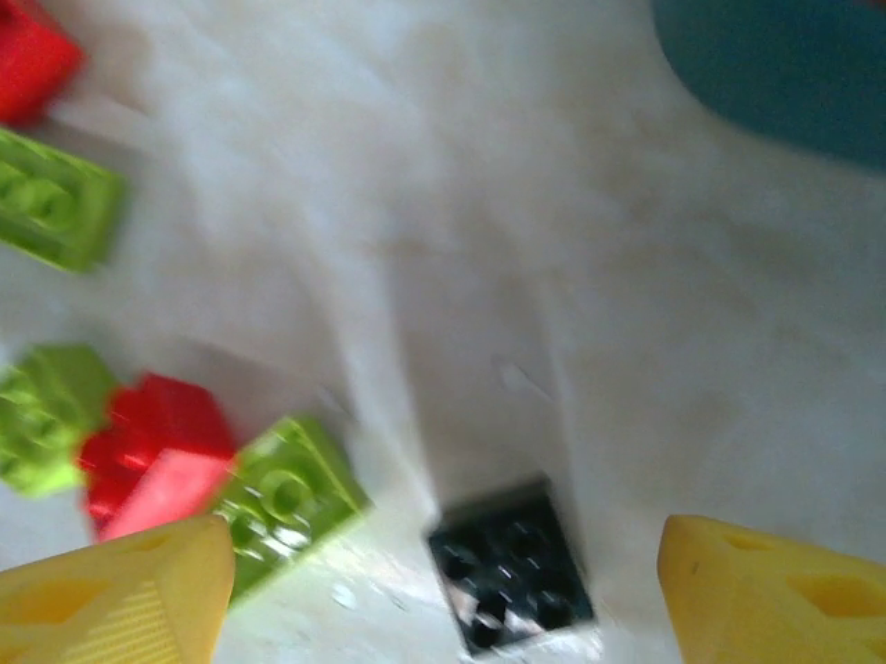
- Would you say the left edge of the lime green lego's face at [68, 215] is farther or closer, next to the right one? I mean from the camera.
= Farther.
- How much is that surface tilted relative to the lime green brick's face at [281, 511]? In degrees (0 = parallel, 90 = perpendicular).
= 5 deg.
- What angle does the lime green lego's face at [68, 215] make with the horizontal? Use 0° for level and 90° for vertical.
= 3 deg.
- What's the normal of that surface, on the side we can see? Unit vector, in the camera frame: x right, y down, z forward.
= [-0.21, -0.06, -0.98]
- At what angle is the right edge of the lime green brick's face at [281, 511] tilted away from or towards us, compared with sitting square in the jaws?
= 8 deg towards us.
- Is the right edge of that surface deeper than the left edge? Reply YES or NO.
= NO
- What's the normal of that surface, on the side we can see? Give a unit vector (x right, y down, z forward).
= [-0.13, -0.07, -0.99]
